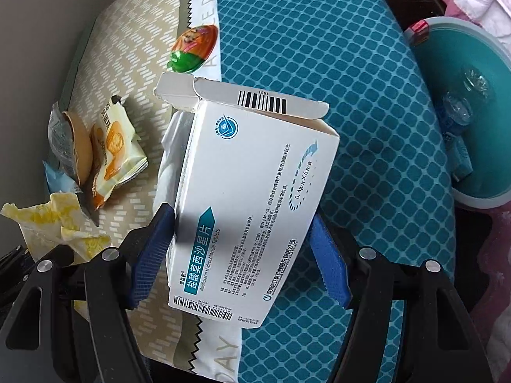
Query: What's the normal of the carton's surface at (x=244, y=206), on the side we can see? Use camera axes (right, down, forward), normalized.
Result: (-0.01, 0.34, -0.94)
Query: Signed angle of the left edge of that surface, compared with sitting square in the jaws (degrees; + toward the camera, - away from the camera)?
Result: -4
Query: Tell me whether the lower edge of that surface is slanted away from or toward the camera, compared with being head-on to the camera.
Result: away from the camera
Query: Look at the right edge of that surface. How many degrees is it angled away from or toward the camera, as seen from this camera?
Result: toward the camera by 3°
